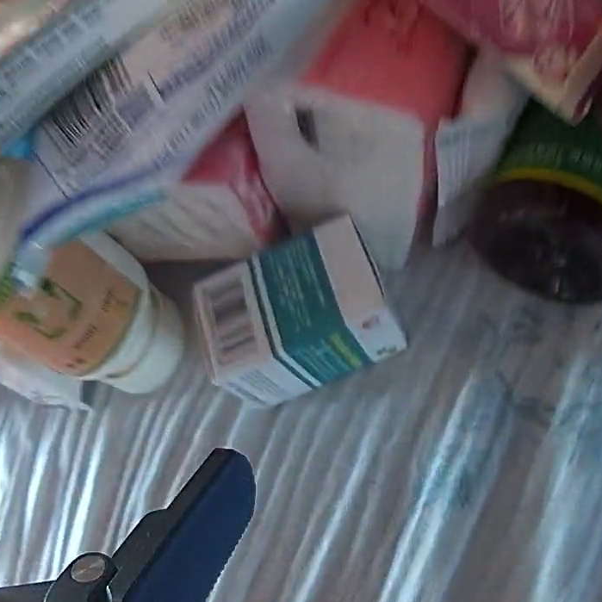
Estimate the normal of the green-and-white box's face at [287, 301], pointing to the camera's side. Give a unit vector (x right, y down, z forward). (-0.34, -0.38, -0.86)
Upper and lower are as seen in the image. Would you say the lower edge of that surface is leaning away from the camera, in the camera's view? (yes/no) no
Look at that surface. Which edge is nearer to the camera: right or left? right
